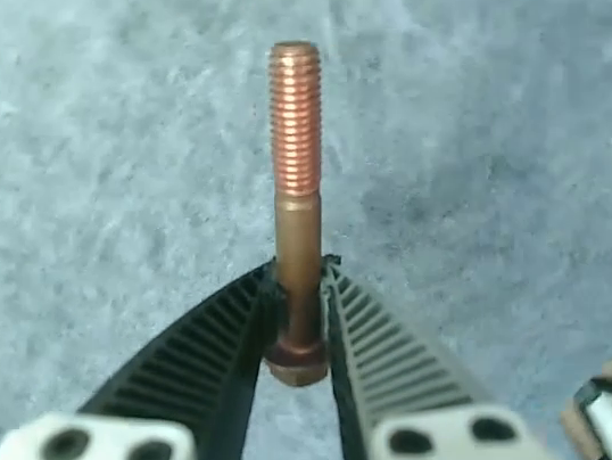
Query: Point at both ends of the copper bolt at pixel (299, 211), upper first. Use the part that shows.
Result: (297, 42) and (300, 385)
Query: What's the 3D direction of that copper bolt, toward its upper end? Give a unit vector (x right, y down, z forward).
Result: x=0.00, y=-0.87, z=-0.49
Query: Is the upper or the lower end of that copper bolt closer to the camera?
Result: The upper end
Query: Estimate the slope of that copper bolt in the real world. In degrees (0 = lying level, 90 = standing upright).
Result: 4 degrees
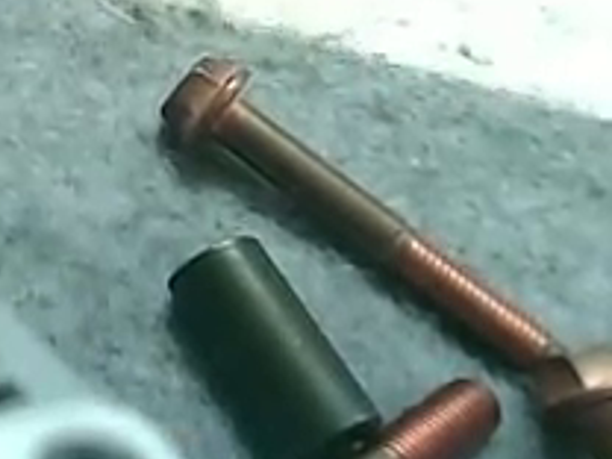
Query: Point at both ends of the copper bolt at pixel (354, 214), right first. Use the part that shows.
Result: (550, 363) and (179, 84)
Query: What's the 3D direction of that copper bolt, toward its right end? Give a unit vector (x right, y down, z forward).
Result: x=0.78, y=0.62, z=0.09
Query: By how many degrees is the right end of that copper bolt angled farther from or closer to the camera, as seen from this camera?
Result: 6 degrees farther from the camera
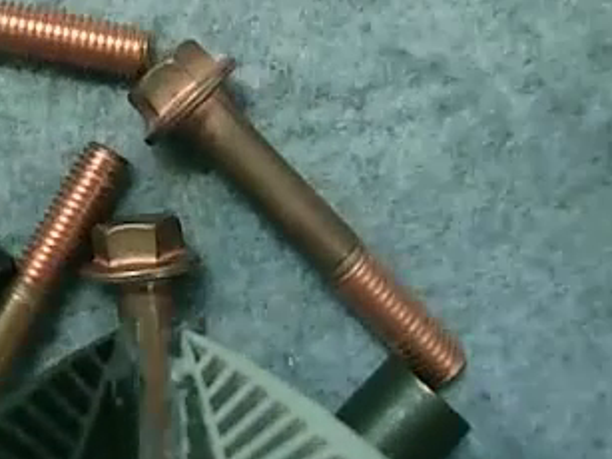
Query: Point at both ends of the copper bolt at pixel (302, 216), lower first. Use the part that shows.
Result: (453, 377) and (158, 62)
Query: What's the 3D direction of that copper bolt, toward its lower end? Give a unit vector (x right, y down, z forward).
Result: x=0.66, y=0.71, z=0.25
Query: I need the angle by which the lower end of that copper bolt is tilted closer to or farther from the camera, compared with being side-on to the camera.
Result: 14 degrees farther from the camera
